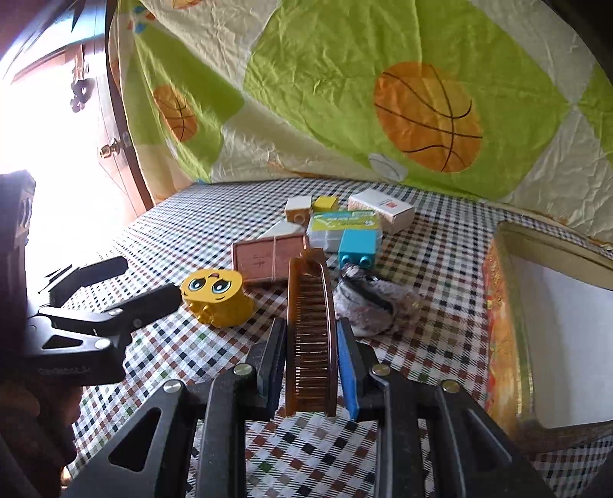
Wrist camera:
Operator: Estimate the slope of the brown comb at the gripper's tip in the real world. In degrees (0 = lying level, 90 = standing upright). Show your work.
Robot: Ends: upper [310, 248]; lower [312, 416]
Axis, lower to upper (right, down, forward): x=0.00, y=-0.76, z=0.65
Up: x=-0.13, y=-0.80, z=-0.58
Result: 14°.
